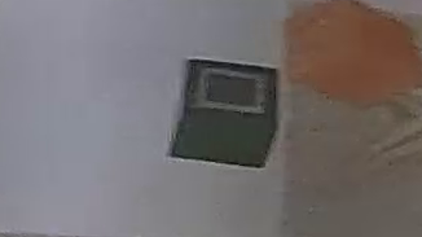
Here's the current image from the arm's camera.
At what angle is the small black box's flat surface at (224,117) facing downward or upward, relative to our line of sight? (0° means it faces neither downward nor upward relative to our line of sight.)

33° up.

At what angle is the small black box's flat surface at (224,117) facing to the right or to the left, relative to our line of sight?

5° right.

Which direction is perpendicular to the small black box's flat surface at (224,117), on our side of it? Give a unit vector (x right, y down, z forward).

x=0.05, y=-0.54, z=-0.84

